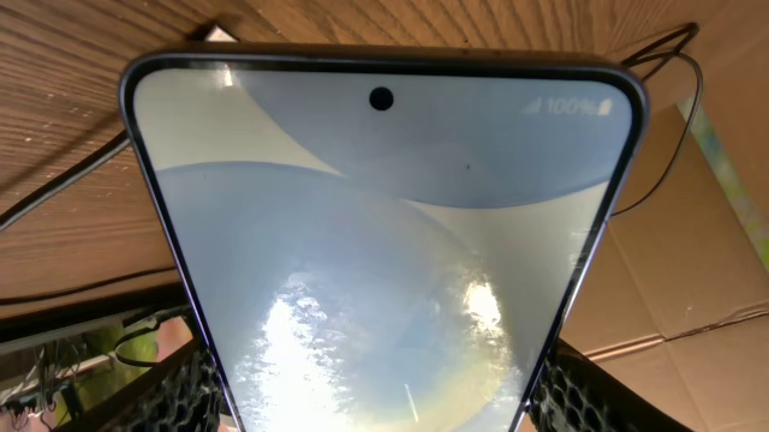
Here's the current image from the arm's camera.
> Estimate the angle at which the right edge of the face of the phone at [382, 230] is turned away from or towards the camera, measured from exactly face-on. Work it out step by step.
Normal (right, down, forward): x=-0.01, y=0.52, z=-0.85
Result: towards by 1°
